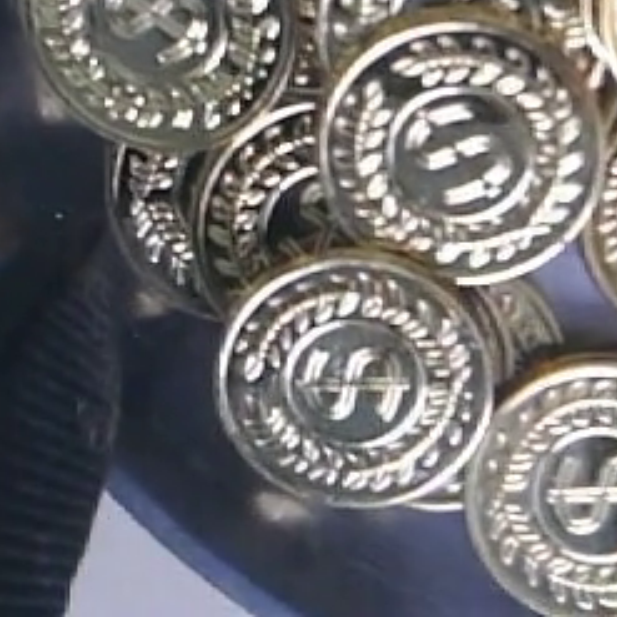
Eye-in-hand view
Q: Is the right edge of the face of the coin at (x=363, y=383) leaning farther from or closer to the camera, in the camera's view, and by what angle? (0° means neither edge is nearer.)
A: 4° closer.
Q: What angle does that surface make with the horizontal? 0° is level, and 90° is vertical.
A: 3°.
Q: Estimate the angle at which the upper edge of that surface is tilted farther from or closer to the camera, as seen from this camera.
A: 31° closer.
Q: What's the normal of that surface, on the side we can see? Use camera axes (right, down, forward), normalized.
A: (-0.10, 0.46, -0.88)
